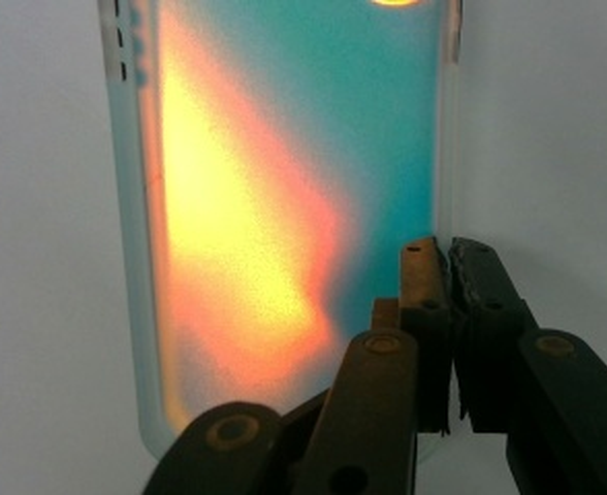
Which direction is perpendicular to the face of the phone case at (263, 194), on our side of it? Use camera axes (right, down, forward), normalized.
[-0.20, 0.20, -0.96]
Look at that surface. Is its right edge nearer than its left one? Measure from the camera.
Yes
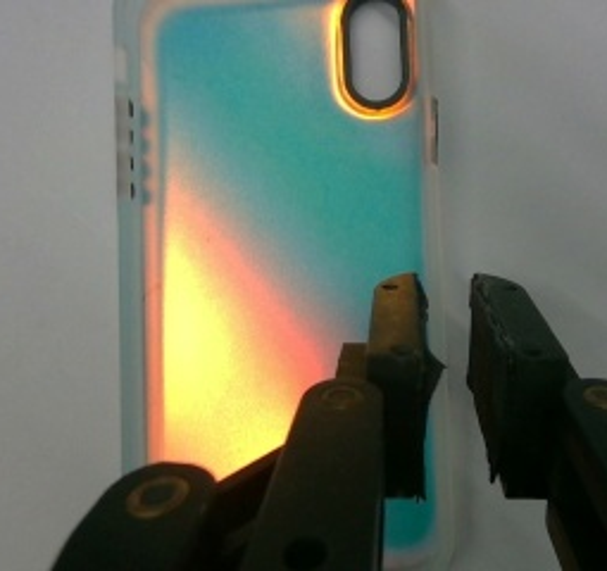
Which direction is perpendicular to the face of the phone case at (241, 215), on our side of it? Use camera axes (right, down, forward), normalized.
[-0.20, -0.02, -0.98]
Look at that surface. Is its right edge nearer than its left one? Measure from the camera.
Yes
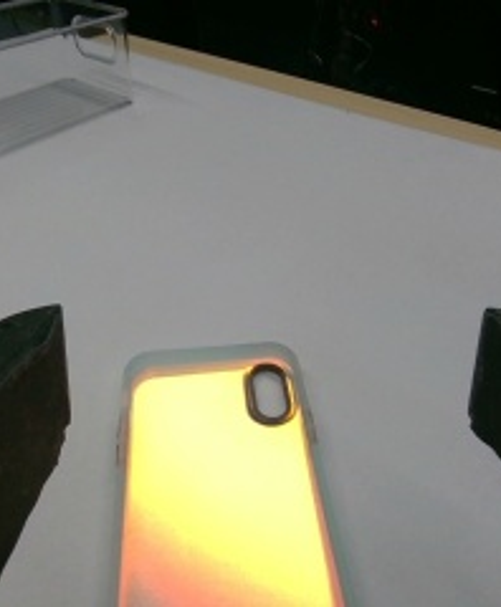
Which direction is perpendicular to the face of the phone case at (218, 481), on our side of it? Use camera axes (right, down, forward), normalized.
[0.03, -0.75, -0.66]
